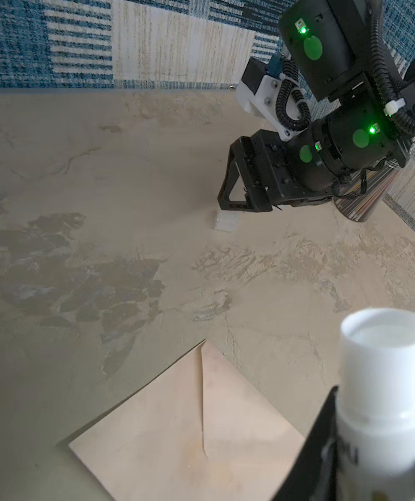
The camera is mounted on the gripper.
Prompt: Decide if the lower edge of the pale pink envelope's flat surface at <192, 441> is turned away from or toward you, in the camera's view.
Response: toward me

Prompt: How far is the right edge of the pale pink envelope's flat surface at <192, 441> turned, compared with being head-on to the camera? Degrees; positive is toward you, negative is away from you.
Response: -6

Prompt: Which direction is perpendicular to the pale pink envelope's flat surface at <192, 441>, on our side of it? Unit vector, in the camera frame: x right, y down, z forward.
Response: x=0.16, y=-0.60, z=-0.78

